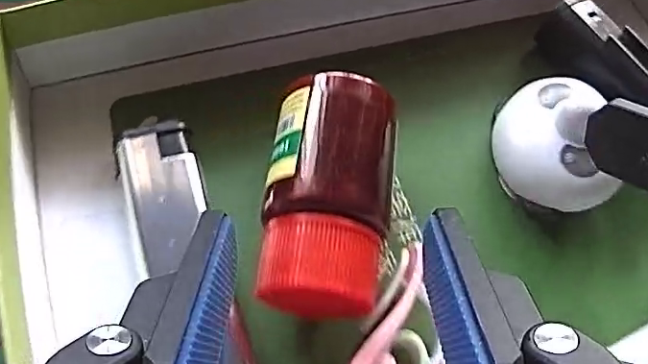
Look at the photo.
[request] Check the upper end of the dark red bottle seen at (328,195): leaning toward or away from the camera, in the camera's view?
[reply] away
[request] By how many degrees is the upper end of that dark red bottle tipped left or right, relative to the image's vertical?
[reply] right by 7 degrees
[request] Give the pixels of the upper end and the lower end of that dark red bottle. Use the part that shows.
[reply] (344,72) and (312,319)
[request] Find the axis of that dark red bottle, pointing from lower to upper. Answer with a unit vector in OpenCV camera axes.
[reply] (0.12, -0.91, 0.41)
